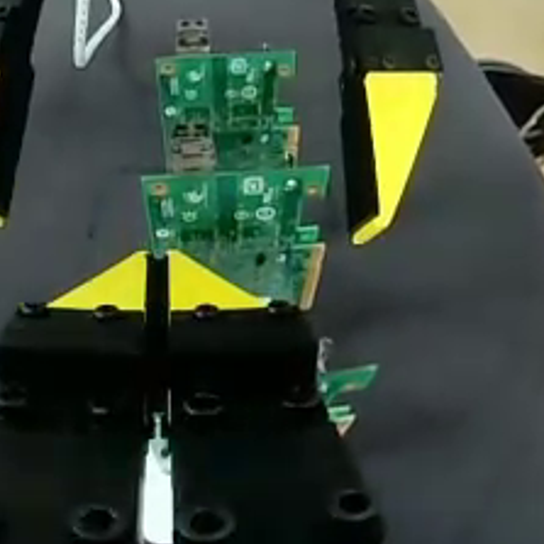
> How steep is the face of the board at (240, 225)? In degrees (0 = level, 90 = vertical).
85 degrees
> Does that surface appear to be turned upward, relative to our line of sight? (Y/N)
N
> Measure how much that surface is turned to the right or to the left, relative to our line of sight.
6 degrees right
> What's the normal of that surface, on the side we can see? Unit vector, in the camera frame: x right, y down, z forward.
[0.12, 0.77, -0.63]
